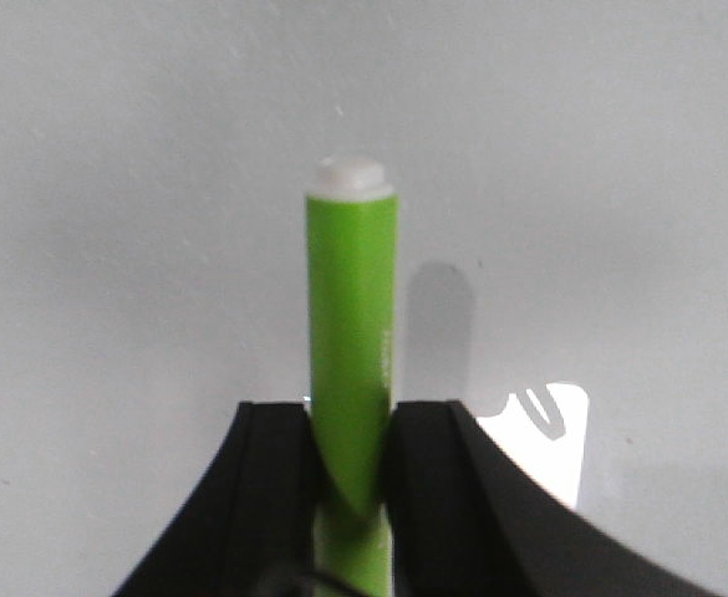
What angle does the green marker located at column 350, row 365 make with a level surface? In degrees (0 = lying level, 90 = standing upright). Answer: 8 degrees
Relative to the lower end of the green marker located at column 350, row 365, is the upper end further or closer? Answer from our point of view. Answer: Closer
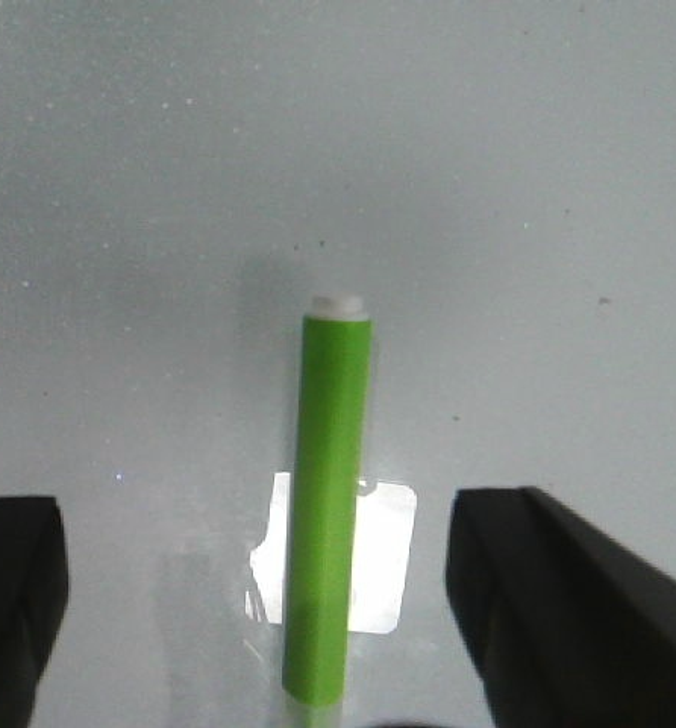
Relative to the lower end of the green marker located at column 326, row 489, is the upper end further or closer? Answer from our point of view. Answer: Closer
